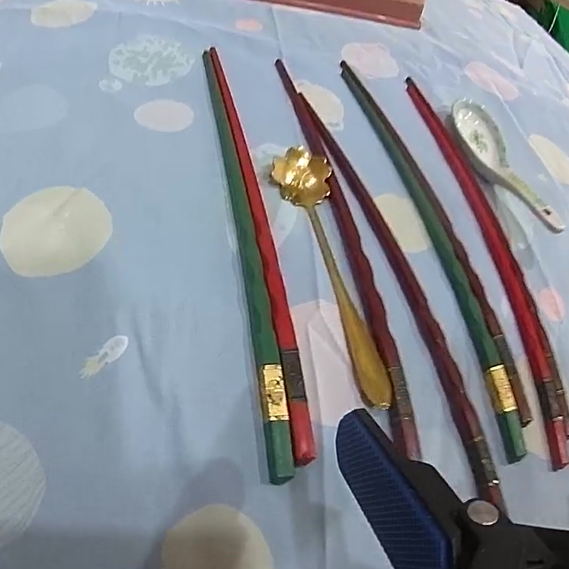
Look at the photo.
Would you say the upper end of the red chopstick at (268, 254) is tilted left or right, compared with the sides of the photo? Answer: Left.
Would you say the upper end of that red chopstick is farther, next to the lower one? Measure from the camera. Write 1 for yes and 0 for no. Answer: 1
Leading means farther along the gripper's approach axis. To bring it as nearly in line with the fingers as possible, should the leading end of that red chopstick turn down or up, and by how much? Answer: Turn it down by 42°.
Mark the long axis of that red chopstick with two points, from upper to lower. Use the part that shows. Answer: (212, 47) and (306, 465)
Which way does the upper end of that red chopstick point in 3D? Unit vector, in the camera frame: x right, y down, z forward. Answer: [-0.19, -0.85, 0.49]
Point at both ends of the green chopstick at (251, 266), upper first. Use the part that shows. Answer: (204, 52) and (282, 484)
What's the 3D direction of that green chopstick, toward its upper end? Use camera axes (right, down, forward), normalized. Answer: [-0.18, -0.84, 0.51]
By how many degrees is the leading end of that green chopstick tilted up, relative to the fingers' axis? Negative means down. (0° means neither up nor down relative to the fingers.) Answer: 41
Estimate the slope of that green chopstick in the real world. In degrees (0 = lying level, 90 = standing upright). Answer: 1°.
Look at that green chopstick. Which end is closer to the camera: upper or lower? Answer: Lower.
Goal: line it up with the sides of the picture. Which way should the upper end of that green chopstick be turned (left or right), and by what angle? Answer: Turn it right by 10°.
